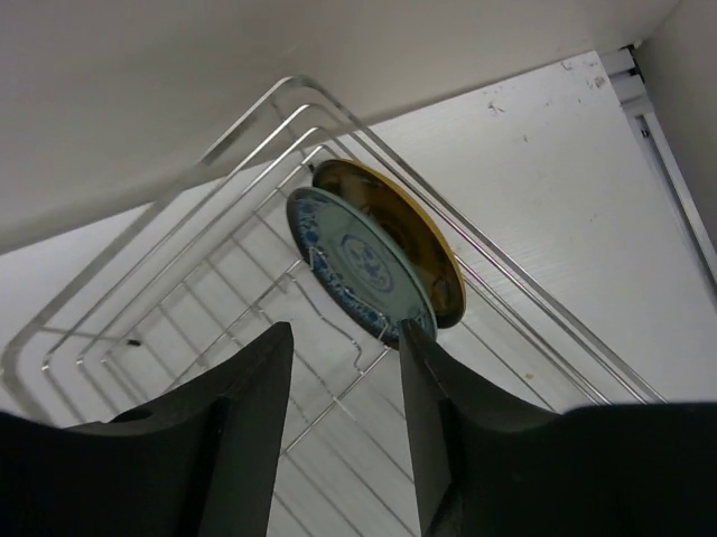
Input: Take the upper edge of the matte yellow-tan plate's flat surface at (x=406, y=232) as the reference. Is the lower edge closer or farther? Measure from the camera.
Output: farther
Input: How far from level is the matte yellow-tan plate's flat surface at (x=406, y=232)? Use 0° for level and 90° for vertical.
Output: 65°
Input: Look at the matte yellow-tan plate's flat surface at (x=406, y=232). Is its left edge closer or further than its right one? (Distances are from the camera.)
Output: further
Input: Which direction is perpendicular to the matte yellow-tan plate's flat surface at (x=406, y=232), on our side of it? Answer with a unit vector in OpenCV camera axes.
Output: [-0.70, 0.56, -0.44]
